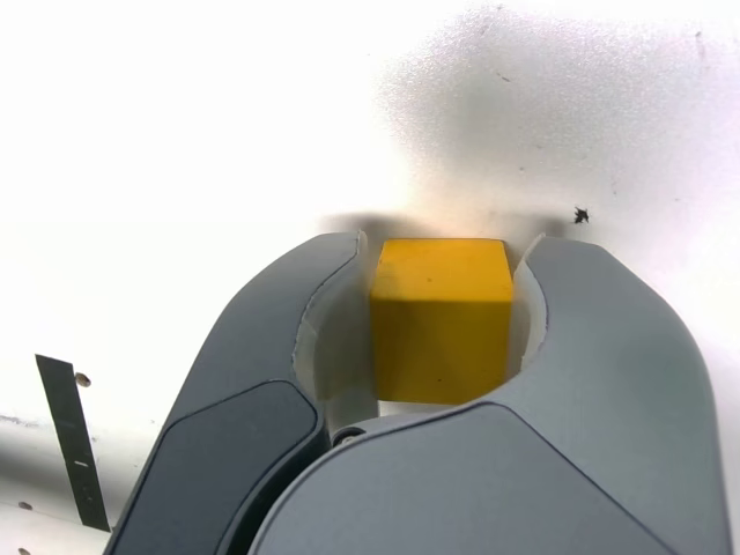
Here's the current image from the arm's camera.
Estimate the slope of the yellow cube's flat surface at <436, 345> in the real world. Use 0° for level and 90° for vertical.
6 degrees
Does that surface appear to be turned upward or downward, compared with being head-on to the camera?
Down
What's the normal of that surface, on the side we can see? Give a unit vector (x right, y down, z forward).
[-0.14, 0.40, -0.91]
